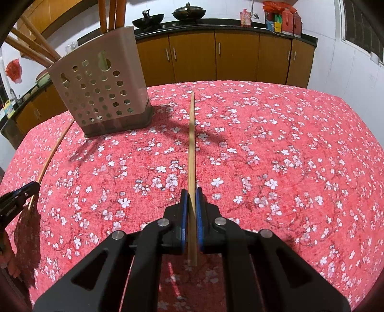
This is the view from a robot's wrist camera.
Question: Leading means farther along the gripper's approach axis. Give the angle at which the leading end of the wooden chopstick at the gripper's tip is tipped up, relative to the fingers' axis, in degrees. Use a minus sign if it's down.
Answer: 32

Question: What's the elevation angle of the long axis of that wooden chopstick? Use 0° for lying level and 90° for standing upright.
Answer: 2 deg.

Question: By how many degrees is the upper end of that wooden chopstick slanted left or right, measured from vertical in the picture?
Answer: 0 deg.

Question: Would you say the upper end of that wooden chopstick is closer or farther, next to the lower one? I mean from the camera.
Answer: Farther.

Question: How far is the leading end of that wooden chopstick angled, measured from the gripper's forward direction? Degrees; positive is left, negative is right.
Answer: 0

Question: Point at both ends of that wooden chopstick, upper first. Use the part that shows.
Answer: 192,91 and 192,266

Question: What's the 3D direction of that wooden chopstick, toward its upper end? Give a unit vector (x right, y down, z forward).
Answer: (0.00, -0.74, 0.68)

